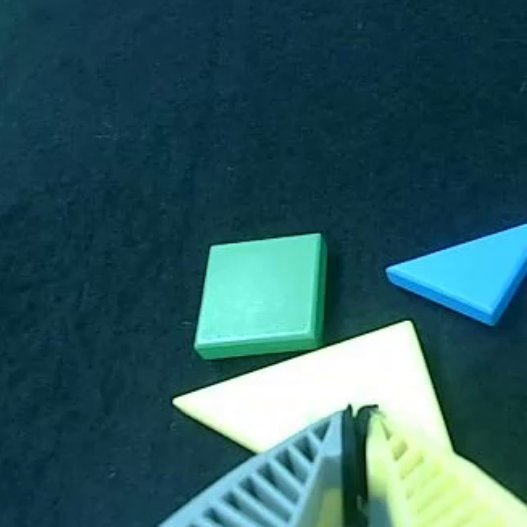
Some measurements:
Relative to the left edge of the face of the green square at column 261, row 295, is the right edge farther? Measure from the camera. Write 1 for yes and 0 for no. 0
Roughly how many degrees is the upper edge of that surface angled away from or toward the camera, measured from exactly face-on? away by 33 deg
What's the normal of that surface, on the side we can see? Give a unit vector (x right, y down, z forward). (-0.34, -0.55, -0.76)
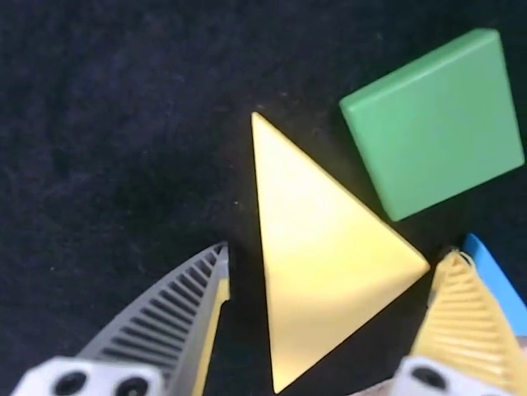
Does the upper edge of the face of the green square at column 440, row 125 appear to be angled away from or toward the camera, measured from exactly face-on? toward
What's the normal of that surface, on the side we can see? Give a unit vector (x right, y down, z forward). (0.05, 0.41, -0.91)
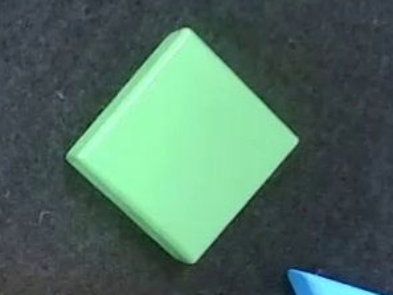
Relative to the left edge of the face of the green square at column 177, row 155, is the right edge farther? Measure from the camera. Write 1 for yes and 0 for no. 1
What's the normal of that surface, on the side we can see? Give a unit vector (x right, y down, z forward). (0.45, -0.01, -0.89)
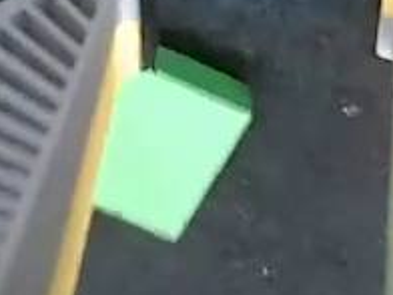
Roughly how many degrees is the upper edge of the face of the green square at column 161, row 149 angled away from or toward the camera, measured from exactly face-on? toward by 45 deg
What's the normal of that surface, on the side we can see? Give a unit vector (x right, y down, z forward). (-0.11, 0.69, -0.71)
